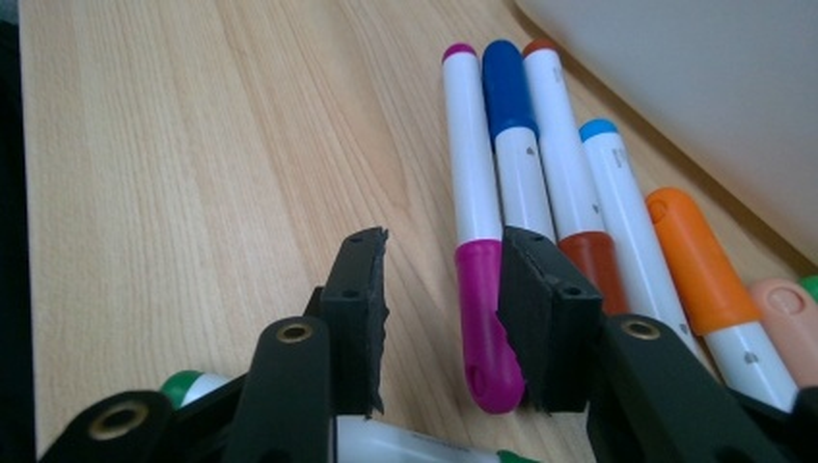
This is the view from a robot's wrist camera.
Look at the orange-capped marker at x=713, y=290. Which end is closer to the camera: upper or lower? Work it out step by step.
Ends: upper x=665, y=187; lower x=770, y=413
Axis, lower to upper (right, down, forward): (-0.15, -0.90, 0.40)
Result: the lower end
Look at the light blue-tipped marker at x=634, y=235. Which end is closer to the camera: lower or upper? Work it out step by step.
Ends: lower x=678, y=361; upper x=593, y=119
Axis, upper to lower (right, down, forward): (0.08, 0.89, -0.45)
Result: the lower end
